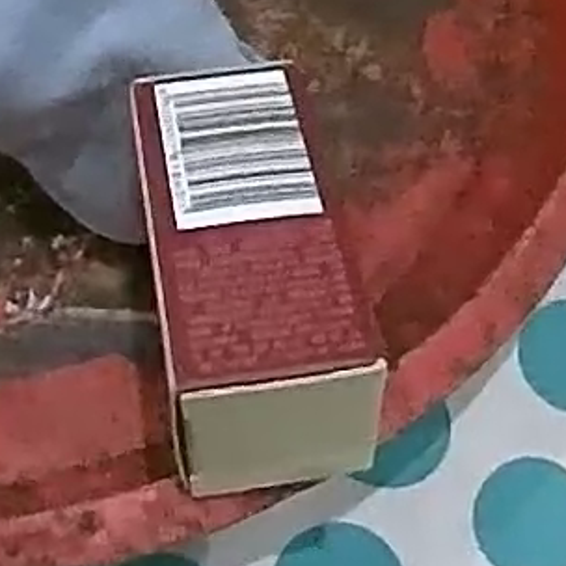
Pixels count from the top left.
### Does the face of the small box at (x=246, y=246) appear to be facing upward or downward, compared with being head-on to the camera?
upward

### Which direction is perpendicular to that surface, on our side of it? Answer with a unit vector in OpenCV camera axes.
[0.02, -0.62, -0.79]

